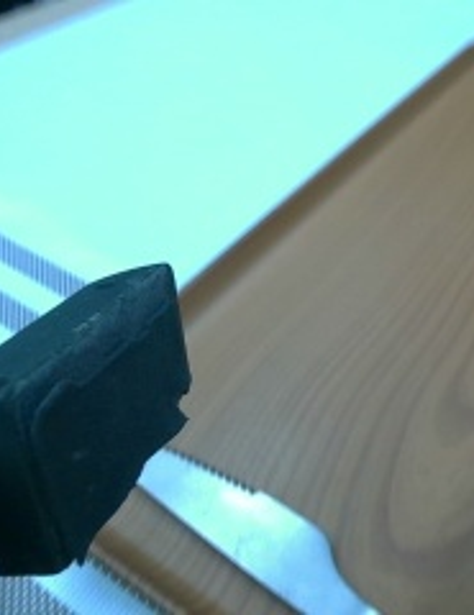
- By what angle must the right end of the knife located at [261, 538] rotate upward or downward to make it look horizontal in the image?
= Turn it 34 deg up.
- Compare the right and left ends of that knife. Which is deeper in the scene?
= Left.
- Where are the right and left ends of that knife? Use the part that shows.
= [376, 613] and [147, 462]
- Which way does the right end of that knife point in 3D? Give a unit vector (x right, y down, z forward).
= [0.74, 0.39, -0.55]
